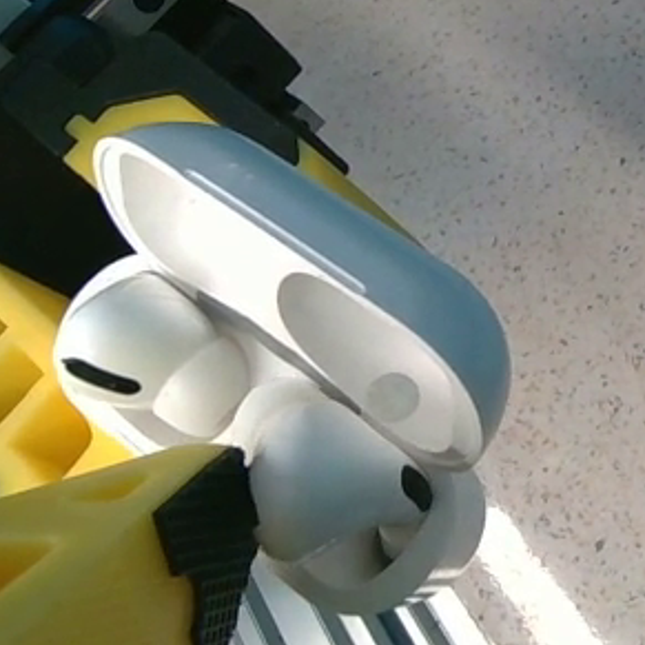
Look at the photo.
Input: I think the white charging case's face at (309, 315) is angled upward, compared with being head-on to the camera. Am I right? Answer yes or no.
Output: No.
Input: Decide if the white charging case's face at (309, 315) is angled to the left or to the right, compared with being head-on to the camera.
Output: Left.
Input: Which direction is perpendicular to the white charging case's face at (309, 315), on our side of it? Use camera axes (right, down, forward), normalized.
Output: [-0.68, 0.49, -0.54]
